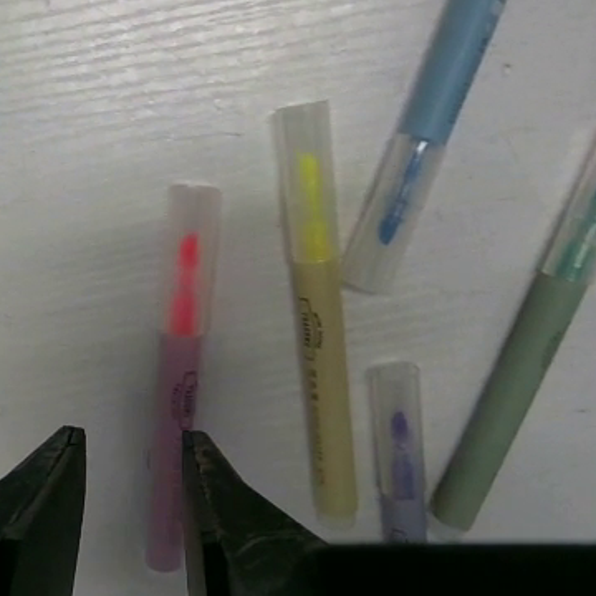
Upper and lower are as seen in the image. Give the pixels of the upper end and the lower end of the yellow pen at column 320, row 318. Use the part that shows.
column 301, row 105 and column 337, row 526

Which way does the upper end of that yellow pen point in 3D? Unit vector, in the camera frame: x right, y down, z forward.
x=-0.10, y=-0.97, z=-0.24

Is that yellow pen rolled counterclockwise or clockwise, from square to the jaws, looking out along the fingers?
Counterclockwise.

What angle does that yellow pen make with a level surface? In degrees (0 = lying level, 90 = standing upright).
0 deg.

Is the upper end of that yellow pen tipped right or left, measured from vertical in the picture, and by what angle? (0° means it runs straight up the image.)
5 deg left.

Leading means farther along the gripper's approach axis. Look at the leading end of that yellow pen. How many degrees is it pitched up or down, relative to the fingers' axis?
58 deg up.

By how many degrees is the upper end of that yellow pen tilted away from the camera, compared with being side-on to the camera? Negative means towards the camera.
-17

